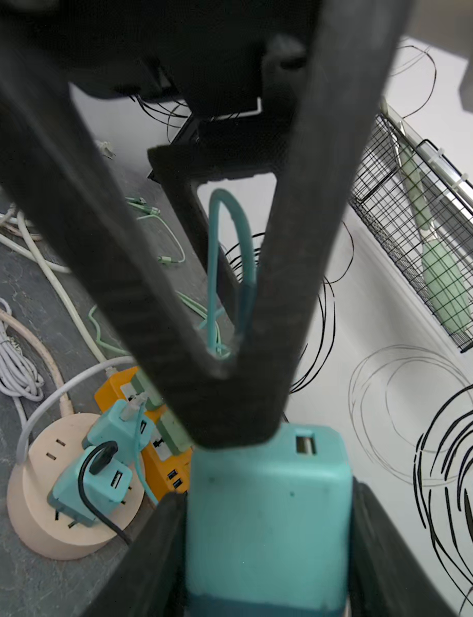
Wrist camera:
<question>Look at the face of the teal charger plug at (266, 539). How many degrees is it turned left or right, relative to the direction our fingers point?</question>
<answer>2° left.</answer>
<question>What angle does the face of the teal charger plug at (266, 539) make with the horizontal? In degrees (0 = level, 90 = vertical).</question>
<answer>65°.</answer>
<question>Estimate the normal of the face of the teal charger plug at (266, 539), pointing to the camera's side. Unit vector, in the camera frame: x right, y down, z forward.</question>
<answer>(-0.10, -0.09, -0.99)</answer>
